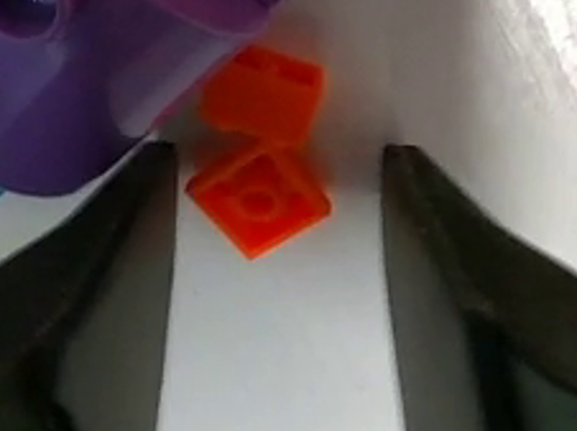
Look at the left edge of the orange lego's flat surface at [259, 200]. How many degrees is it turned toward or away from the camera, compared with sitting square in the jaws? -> away from the camera by 5°
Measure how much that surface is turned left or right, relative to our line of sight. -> left by 7°
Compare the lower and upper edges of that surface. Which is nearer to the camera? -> the upper edge
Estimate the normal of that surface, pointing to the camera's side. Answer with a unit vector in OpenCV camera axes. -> x=-0.08, y=0.50, z=-0.86
